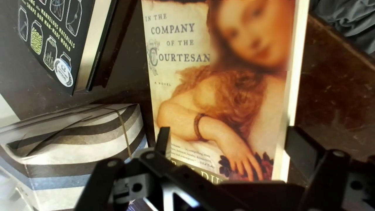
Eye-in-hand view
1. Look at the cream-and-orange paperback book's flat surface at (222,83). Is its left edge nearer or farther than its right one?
Farther
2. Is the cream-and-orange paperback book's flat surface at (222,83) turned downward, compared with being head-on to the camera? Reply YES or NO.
YES
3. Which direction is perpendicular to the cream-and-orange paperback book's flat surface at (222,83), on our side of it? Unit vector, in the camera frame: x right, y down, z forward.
x=-0.56, y=0.24, z=-0.79
